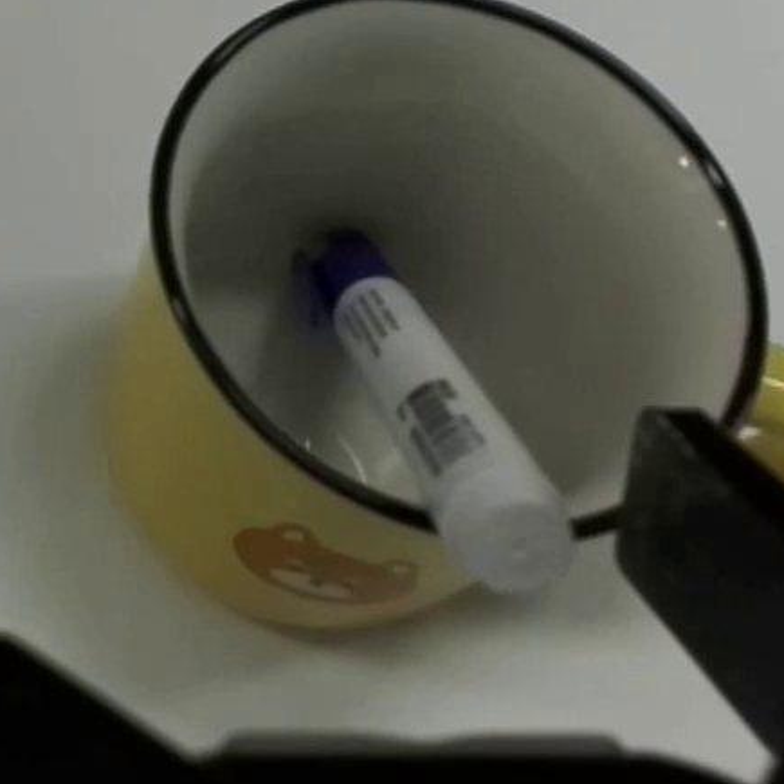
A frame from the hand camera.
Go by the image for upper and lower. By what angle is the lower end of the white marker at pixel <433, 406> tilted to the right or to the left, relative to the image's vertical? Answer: 32 deg to the right
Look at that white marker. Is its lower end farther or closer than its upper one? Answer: Closer
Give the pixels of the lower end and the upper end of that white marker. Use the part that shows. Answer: <546, 586> and <327, 237>
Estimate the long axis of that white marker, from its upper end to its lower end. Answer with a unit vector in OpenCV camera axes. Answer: [0.20, 0.37, -0.91]
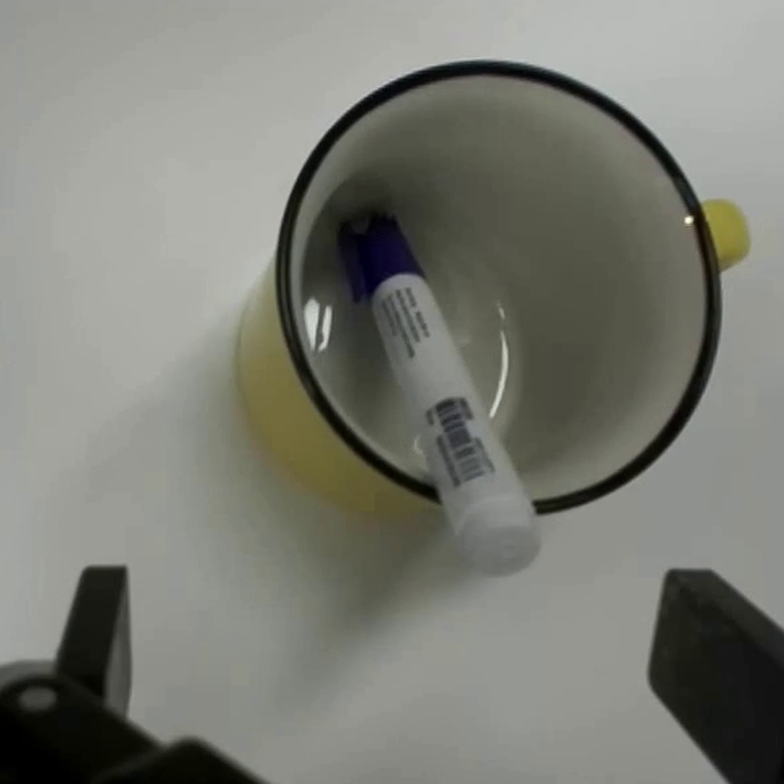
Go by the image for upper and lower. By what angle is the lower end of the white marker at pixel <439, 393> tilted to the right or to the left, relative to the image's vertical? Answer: 22 deg to the right
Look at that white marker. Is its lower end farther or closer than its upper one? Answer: Closer
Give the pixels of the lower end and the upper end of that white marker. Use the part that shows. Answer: <513, 572> and <365, 214>
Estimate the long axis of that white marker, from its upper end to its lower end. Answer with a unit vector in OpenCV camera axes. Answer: [0.20, 0.56, -0.81]
